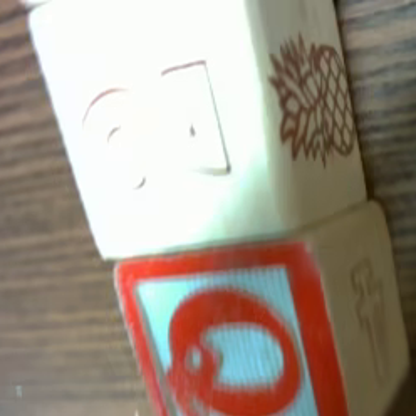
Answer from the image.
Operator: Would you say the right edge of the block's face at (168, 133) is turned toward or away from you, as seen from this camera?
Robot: Toward
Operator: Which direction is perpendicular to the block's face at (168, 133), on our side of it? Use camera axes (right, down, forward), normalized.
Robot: [-0.50, 0.18, -0.85]
